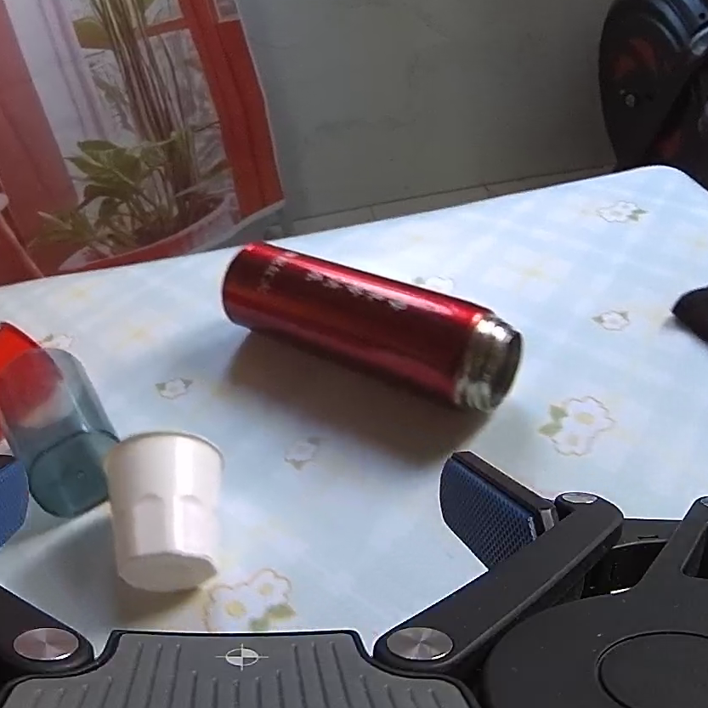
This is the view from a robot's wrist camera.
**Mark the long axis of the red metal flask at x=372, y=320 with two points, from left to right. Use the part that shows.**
x=227, y=270 and x=516, y=372

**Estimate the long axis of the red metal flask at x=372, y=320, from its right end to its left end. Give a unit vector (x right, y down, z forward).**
[-0.80, -0.32, 0.51]

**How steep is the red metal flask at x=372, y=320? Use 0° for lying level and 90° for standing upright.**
1 degree

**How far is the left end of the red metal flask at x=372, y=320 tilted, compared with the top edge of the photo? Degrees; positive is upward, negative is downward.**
19

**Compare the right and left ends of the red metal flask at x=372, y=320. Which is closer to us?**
Right

